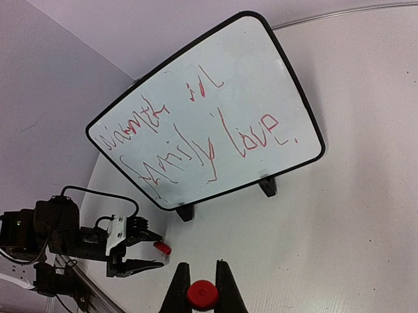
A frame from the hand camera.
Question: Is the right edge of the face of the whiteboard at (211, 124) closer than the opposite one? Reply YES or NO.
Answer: YES

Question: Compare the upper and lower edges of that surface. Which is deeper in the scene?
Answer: lower

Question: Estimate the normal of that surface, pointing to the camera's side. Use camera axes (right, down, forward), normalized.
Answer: (-0.15, 0.64, -0.75)

